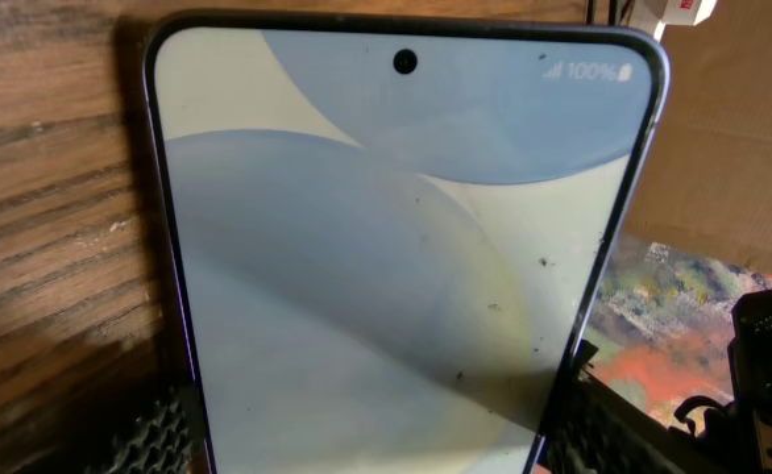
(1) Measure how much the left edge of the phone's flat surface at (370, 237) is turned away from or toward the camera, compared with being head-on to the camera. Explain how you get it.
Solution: Normal (right, down, forward): (0.06, 0.45, -0.89)
Result: 2 degrees toward the camera
